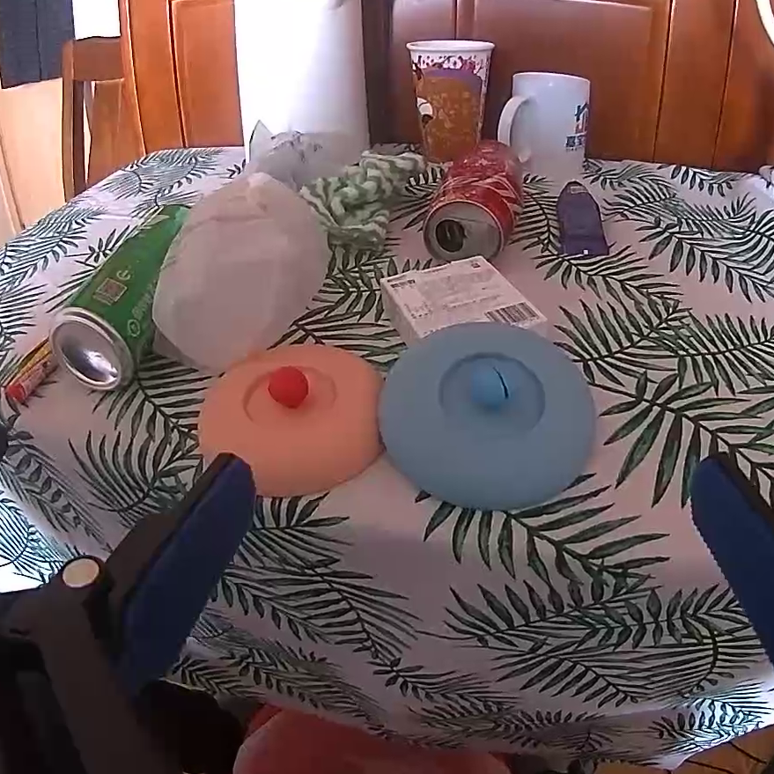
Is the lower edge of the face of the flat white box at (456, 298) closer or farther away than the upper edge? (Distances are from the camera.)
Closer
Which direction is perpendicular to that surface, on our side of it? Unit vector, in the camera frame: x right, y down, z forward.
(-0.08, -0.74, -0.67)
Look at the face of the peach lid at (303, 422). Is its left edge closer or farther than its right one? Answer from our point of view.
Farther
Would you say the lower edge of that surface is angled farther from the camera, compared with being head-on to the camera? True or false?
False
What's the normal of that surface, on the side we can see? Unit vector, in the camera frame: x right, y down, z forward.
(-0.09, -0.67, -0.73)
